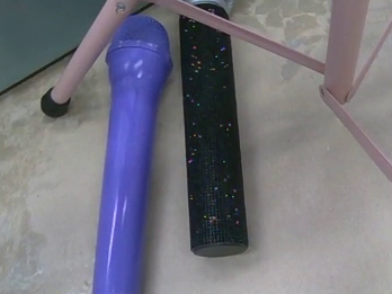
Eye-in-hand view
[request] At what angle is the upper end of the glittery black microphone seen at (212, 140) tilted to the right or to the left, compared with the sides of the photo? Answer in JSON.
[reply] {"direction": "left", "degrees": 4}
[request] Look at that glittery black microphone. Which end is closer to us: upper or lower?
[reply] the lower end
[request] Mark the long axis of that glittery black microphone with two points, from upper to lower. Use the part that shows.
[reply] (202, 15) and (221, 256)
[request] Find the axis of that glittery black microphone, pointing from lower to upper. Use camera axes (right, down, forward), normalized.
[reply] x=-0.05, y=-0.90, z=0.44
